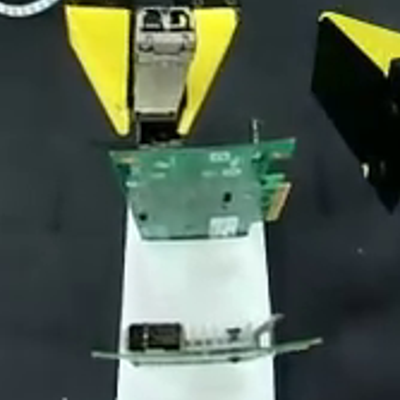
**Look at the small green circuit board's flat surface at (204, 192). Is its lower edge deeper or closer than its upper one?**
Deeper.

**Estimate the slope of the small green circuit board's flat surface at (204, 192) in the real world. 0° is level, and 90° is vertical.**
88°.

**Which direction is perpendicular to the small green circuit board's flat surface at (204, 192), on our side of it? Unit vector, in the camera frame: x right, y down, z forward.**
x=0.05, y=0.93, z=-0.36

